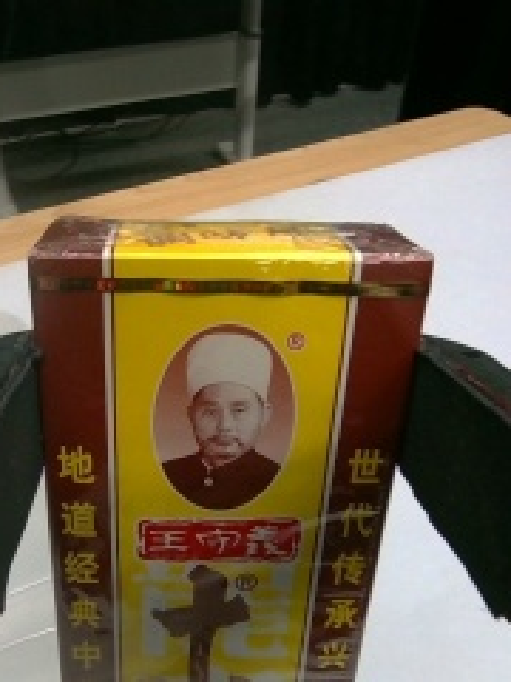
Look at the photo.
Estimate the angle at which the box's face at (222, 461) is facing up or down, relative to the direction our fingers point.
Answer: 2° down
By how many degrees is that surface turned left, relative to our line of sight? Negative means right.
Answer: -6
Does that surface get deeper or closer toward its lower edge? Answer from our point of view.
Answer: Deeper
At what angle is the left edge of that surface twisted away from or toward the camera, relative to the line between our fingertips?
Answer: 0°
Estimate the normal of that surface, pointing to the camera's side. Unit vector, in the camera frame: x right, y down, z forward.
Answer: [0.14, 0.34, -0.93]
